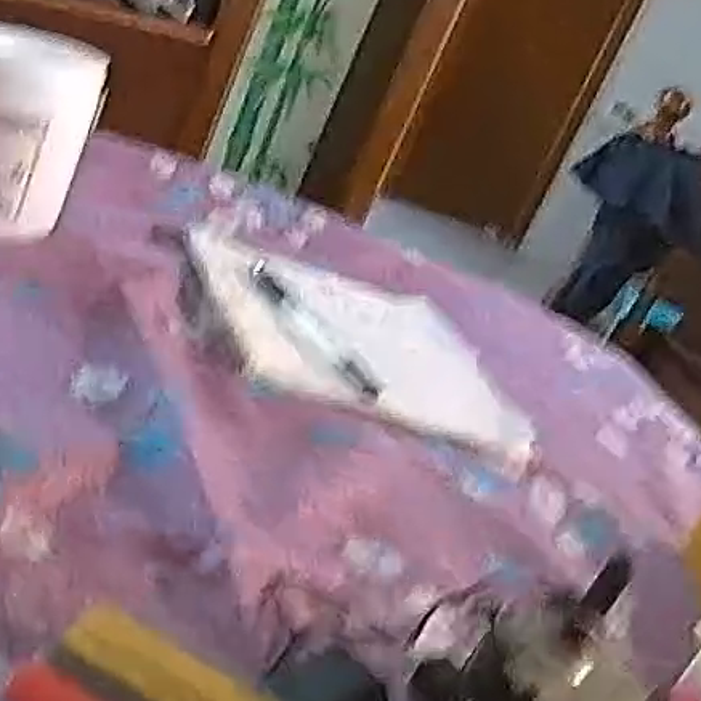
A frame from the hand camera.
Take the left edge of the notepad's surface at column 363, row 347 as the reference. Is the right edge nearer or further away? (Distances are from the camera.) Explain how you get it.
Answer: Normal (right, down, forward): (0.42, -0.85, -0.33)
Result: Further away.
